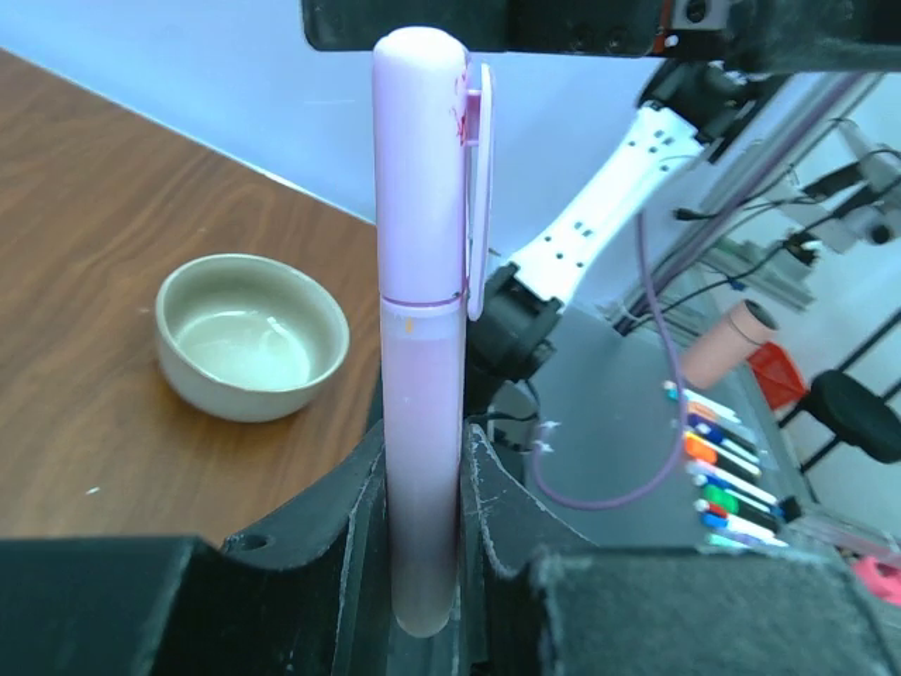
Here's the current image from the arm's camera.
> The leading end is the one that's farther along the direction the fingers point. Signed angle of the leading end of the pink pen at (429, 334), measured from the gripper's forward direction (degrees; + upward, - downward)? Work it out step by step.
Ends: upper (436, 27); lower (422, 635)
Axis, lower to upper (right, down, forward): [0.04, -0.91, -0.42]
Fingers: [0.00, -0.74, 0.67]
Result: 67
